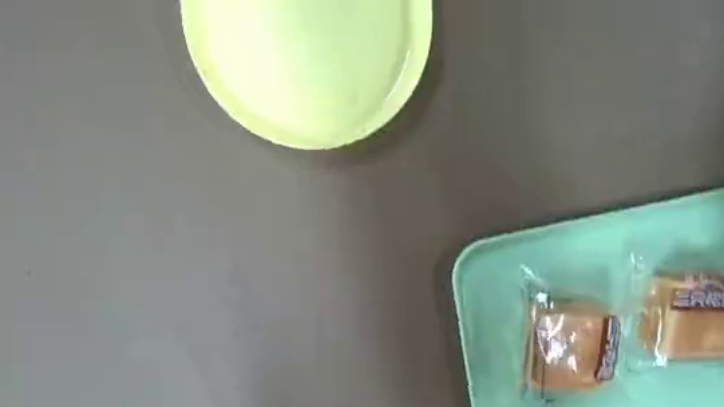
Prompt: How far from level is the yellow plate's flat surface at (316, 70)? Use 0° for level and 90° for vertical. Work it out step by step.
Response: Normal (right, down, forward): (0.06, 0.03, -1.00)
Up: (0.06, 0.05, -1.00)
Result: 1 deg

